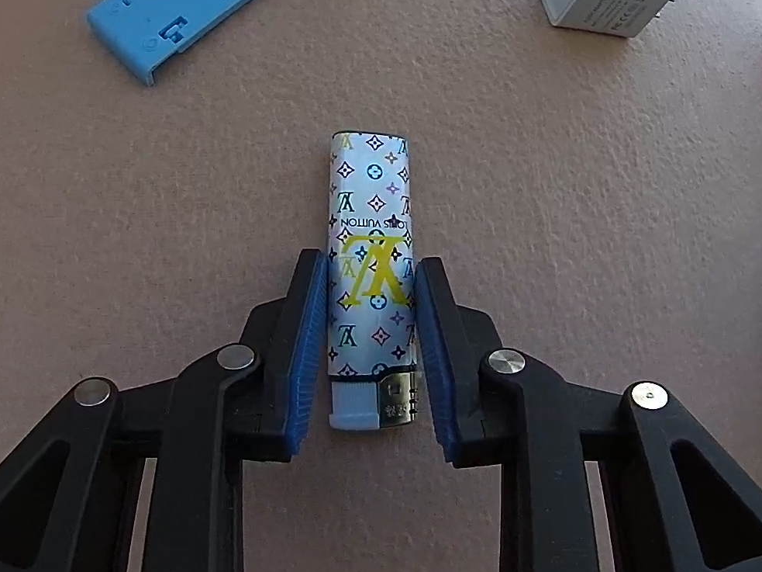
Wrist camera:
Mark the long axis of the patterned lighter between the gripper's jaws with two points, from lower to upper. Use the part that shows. (375, 429) and (367, 130)
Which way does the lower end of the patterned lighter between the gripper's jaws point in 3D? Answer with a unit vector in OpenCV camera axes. x=0.03, y=0.99, z=-0.14
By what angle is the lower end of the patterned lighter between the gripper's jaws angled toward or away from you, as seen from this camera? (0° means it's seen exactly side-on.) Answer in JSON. {"direction": "toward", "degrees": 9}
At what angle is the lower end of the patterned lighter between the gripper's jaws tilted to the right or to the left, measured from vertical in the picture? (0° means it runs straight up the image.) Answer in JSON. {"direction": "right", "degrees": 2}
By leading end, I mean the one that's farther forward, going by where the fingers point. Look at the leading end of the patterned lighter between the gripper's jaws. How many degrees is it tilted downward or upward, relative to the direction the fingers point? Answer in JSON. {"direction": "up", "degrees": 50}
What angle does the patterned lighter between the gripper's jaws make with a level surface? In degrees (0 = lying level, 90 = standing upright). 0°
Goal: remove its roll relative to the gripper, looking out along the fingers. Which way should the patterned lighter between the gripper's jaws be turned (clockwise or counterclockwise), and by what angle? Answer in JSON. {"turn": "CW", "degrees": 2}
